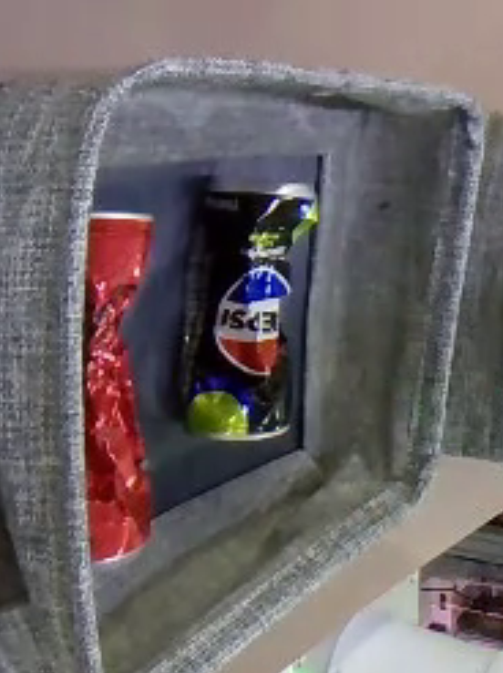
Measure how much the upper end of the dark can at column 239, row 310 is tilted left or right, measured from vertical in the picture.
Right by 4°
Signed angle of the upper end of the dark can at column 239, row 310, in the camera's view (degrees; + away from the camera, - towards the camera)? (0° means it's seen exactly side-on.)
-5
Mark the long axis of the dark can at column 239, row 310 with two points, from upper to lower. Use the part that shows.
column 252, row 183 and column 234, row 439
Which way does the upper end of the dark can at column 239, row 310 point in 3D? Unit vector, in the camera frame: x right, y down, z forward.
(0.03, -0.99, -0.11)
